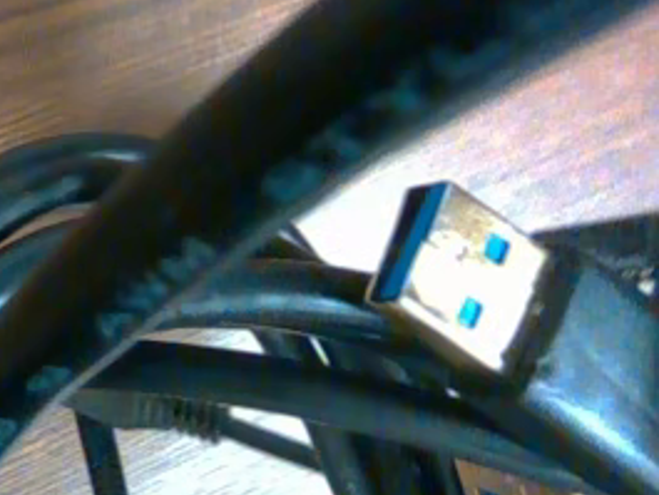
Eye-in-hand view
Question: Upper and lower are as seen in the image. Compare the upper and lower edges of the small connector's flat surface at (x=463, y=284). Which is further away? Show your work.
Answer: Normal (right, down, forward): [0.47, -0.39, -0.80]
Result: upper

